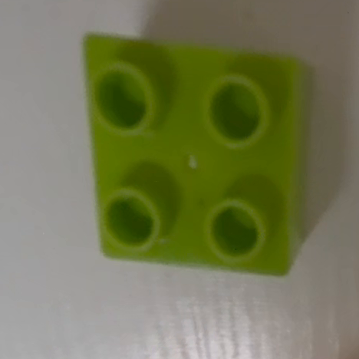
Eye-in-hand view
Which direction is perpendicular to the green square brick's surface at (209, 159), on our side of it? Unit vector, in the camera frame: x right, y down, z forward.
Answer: (-0.28, 0.14, -0.95)
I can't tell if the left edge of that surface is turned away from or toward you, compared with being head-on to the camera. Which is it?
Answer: away
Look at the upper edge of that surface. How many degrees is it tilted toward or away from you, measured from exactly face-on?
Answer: toward by 6°
